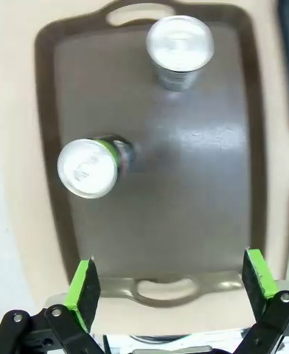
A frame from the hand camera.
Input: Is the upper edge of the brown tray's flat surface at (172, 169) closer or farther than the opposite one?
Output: Closer
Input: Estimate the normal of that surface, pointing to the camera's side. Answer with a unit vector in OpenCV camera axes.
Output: [-0.08, 0.20, -0.98]
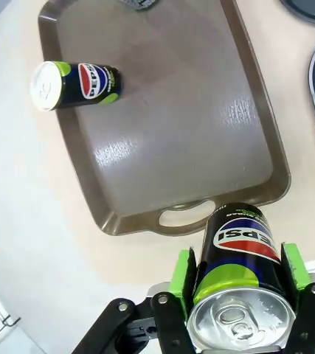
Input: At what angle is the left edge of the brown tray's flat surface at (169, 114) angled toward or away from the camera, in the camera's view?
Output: Away by 22°
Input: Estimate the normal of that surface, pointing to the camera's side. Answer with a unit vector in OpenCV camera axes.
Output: [-0.41, 0.29, -0.86]
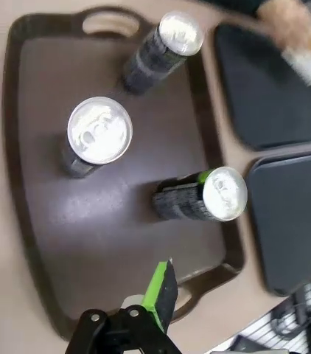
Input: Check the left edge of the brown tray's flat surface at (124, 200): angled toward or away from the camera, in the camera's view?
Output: Toward
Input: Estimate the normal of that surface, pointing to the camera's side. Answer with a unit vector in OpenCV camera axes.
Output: [0.40, -0.11, -0.91]
